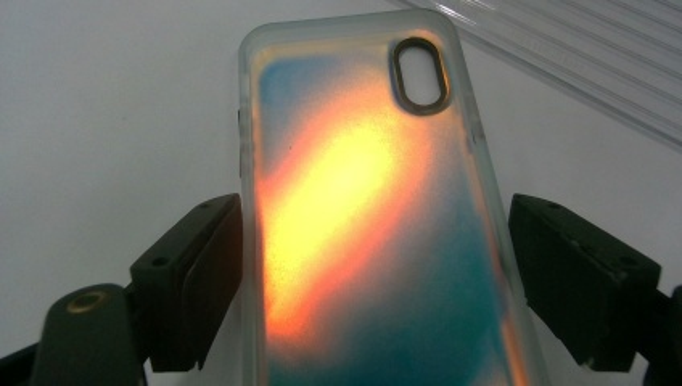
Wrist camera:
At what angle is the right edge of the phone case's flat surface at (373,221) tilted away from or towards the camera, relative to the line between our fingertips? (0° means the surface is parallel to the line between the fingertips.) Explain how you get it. Normal (right, down, forward): (0.00, -0.31, -0.95)
Line between the fingertips: (1.00, 0.01, 0.00)
Result: 0 degrees.
